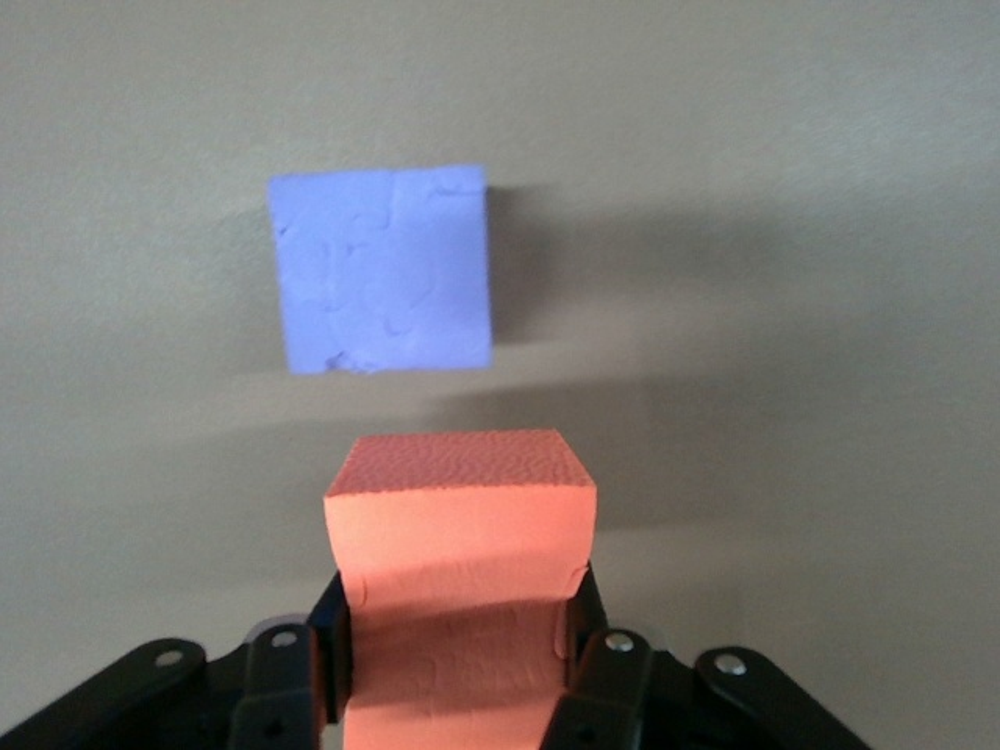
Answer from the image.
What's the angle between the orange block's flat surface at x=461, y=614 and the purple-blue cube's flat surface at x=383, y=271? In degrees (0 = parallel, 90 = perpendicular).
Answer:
4 degrees
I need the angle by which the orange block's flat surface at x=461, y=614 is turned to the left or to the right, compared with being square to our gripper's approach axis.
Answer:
5 degrees right
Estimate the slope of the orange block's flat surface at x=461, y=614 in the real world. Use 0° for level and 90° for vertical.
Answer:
5 degrees
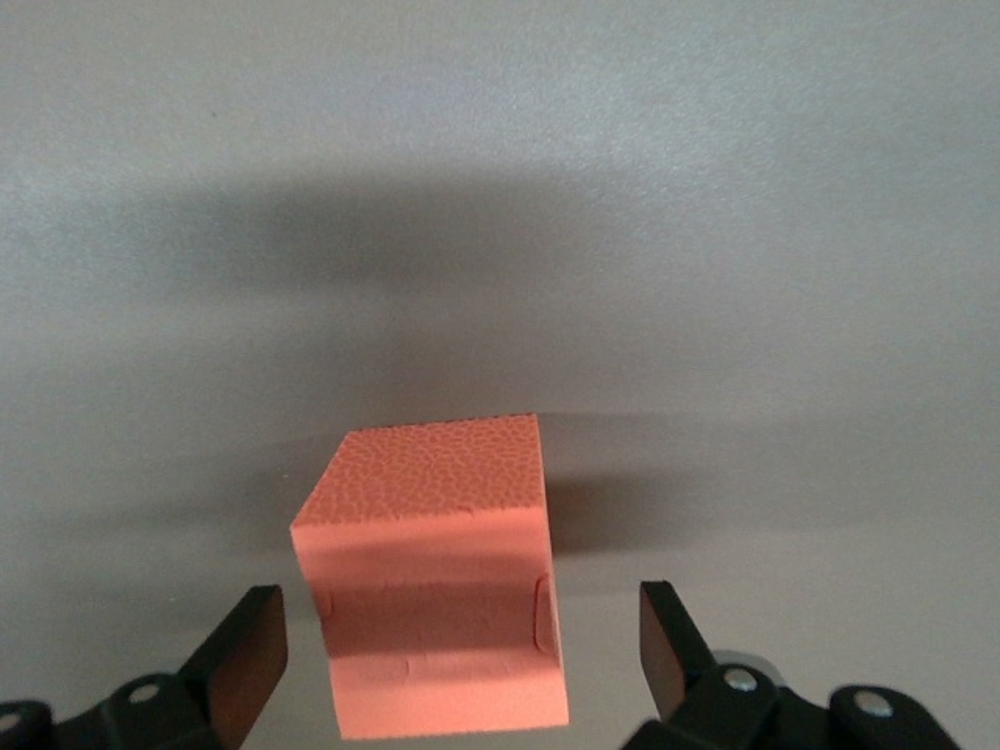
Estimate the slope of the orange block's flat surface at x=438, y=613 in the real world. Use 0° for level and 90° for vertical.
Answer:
1 degree
